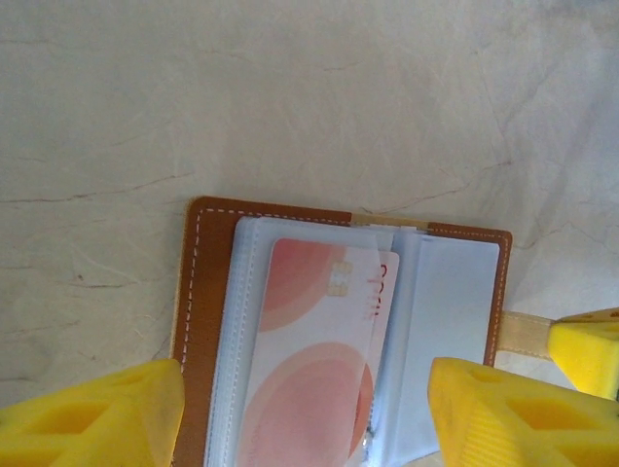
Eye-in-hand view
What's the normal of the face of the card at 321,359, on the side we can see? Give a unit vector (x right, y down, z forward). (0.56, 0.14, -0.81)
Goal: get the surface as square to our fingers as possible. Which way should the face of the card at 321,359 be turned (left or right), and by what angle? Turn it left by 34°
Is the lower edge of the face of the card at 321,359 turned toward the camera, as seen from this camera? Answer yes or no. No
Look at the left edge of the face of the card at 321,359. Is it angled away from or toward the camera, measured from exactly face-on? Toward the camera
